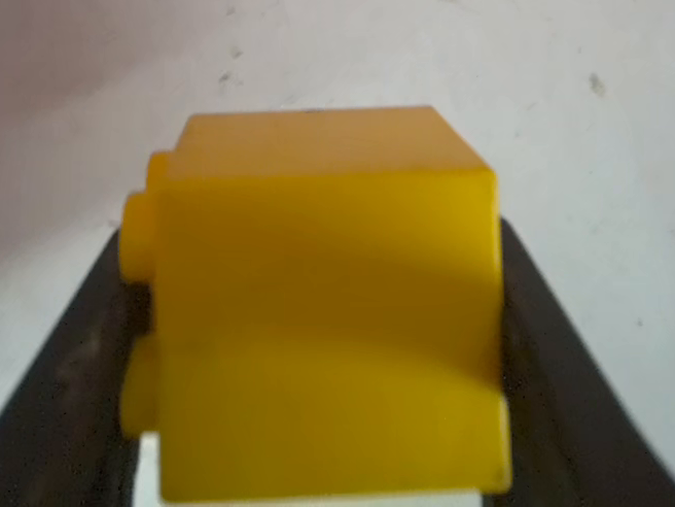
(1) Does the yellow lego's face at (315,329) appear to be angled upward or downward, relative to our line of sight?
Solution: downward
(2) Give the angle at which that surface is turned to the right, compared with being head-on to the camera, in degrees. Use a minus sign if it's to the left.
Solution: 5
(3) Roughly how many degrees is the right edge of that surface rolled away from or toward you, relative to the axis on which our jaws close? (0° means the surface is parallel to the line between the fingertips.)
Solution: away from me by 2 deg
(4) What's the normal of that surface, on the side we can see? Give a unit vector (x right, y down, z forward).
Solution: [0.12, 0.34, -0.93]
